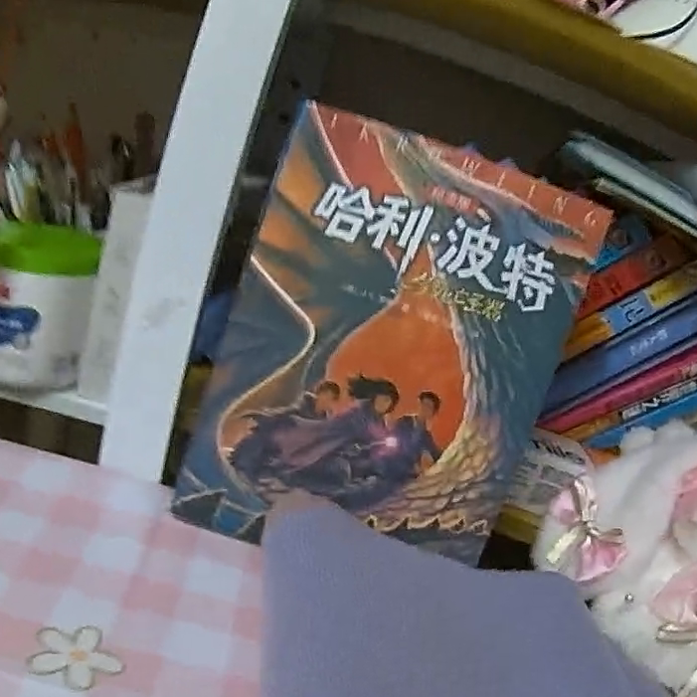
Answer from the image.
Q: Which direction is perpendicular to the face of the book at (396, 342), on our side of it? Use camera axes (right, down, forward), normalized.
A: (-0.10, 0.01, -1.00)
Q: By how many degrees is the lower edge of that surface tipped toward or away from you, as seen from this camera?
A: 0°
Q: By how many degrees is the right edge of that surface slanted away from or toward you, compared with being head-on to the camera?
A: 2° toward
